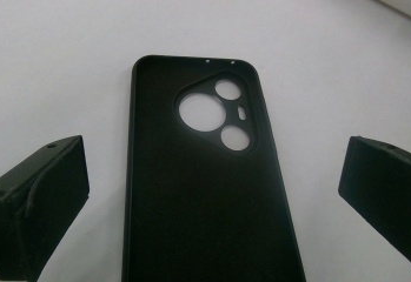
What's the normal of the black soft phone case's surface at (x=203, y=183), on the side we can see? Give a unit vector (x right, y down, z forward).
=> [0.20, -0.47, -0.86]
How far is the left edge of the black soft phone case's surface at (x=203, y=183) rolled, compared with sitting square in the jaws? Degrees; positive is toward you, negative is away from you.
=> 8
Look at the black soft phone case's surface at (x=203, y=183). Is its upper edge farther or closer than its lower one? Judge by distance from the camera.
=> farther
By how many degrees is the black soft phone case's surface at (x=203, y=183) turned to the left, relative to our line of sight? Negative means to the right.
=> -12
